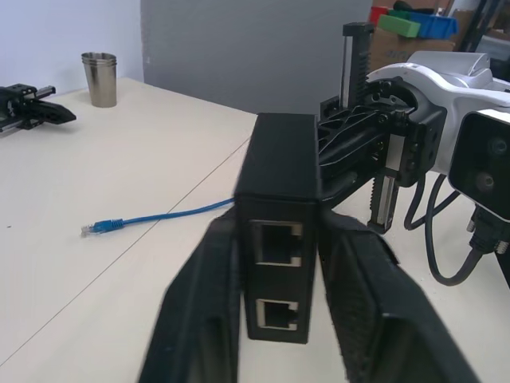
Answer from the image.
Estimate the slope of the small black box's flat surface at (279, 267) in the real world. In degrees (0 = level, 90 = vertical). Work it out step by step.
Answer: Normal (right, down, forward): (-0.09, 0.48, -0.87)
Up: (0.15, -0.82, -0.55)
Result: 86 deg
